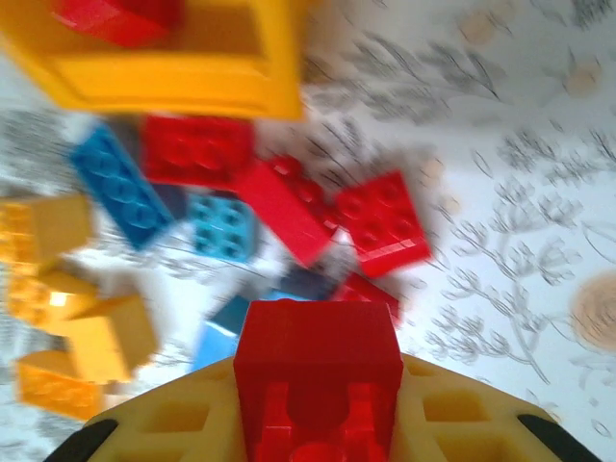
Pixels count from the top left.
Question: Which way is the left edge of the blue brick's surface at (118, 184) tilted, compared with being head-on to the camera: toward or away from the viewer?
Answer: away from the viewer

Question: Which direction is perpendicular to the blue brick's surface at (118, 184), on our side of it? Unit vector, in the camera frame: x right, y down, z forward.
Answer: x=-0.18, y=0.22, z=-0.96

